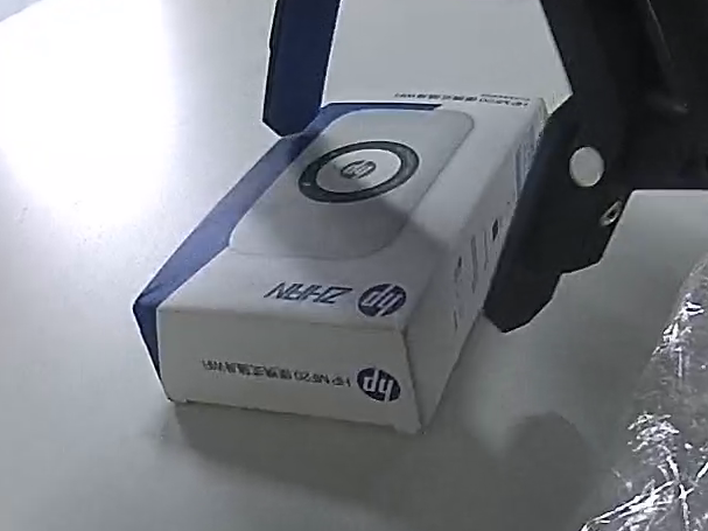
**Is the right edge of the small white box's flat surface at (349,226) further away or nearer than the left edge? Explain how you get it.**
Normal (right, down, forward): x=-0.17, y=-0.79, z=-0.59
Result: Nearer

